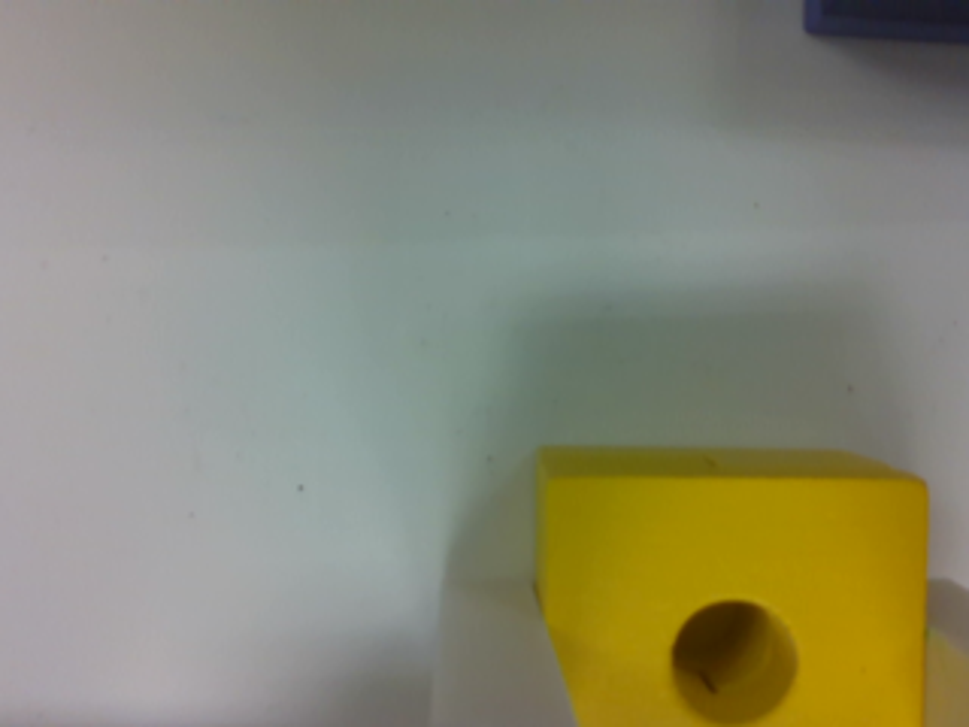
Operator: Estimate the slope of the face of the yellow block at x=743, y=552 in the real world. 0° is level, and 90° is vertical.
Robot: 2°.
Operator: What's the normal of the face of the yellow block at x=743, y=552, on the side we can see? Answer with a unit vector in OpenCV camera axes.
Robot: (0.01, 0.02, -1.00)
